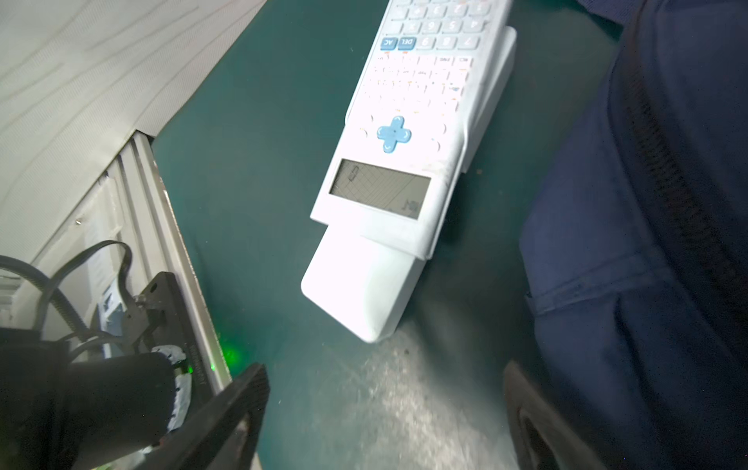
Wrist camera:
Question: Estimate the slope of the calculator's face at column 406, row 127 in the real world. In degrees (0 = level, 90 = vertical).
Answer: 1°.

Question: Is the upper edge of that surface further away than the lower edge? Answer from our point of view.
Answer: Yep.

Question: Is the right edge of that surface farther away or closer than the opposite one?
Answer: Closer.

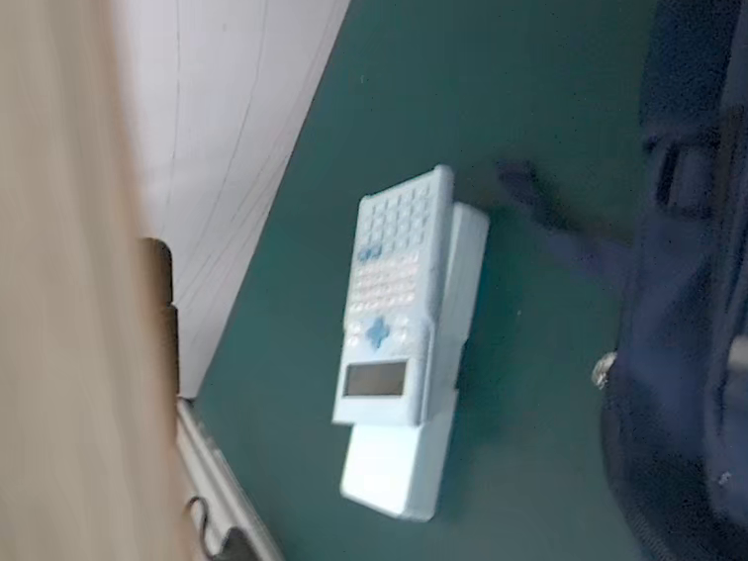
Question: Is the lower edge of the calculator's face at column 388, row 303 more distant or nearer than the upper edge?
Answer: Nearer.

